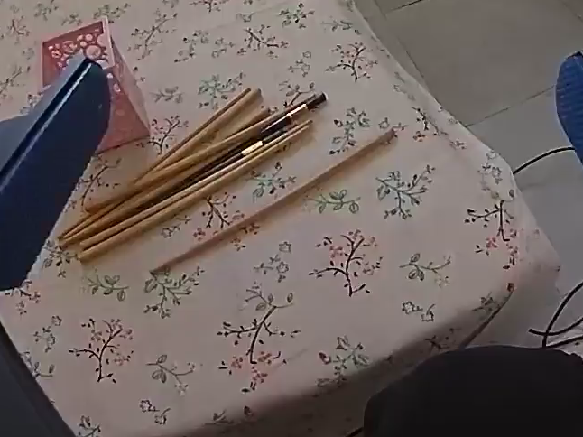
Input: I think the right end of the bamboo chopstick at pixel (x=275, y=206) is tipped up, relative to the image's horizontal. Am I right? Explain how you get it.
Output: Ends: right (x=394, y=130); left (x=152, y=272)
Result: yes
